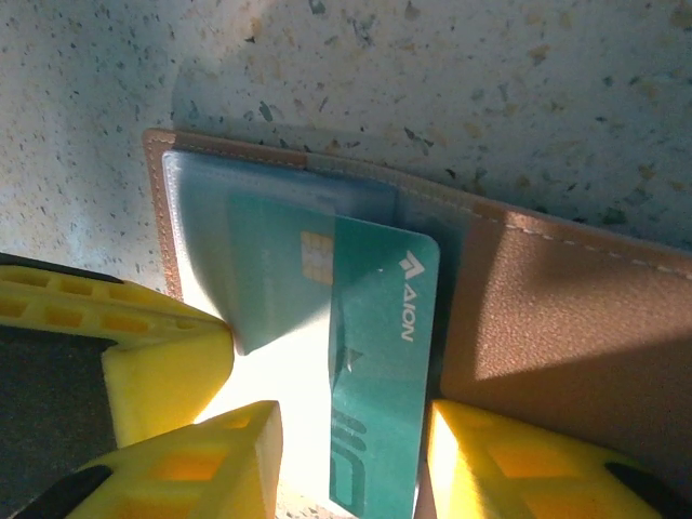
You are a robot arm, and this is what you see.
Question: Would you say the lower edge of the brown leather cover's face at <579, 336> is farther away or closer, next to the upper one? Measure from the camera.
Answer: farther away

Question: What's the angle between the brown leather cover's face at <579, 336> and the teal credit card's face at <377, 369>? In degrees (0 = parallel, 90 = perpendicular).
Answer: 4°

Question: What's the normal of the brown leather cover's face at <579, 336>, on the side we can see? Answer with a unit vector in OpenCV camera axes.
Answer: x=-0.54, y=0.28, z=-0.79

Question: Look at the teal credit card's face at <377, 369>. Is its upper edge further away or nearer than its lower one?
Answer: nearer

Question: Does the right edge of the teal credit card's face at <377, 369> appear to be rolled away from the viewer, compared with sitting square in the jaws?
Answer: nope

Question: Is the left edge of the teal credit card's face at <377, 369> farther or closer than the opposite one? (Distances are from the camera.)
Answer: farther

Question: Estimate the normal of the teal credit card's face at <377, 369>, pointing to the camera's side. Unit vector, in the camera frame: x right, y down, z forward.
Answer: x=-0.57, y=0.34, z=-0.75

